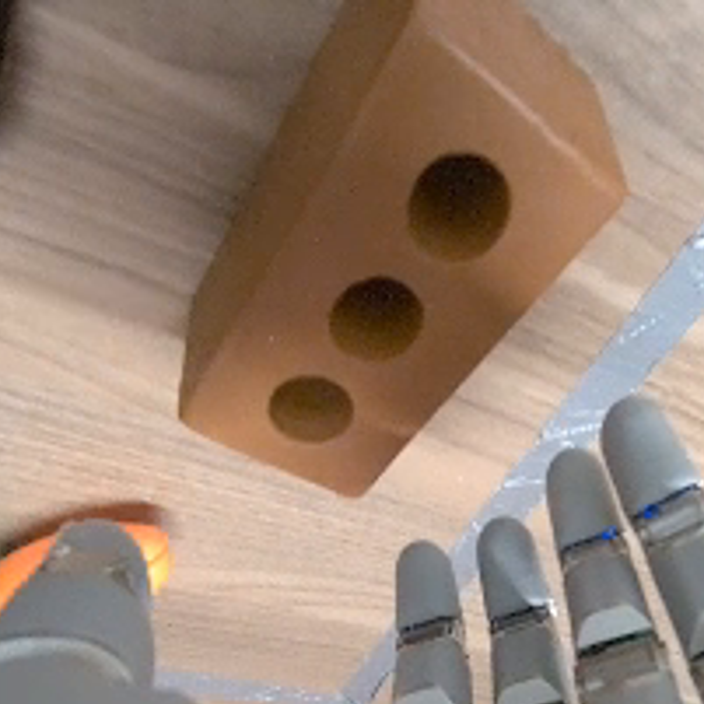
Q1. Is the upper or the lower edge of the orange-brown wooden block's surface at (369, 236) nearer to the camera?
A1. Upper

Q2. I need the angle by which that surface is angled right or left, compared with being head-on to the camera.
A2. 0 deg

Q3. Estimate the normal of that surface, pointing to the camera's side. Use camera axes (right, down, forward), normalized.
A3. [-0.01, 0.64, -0.77]

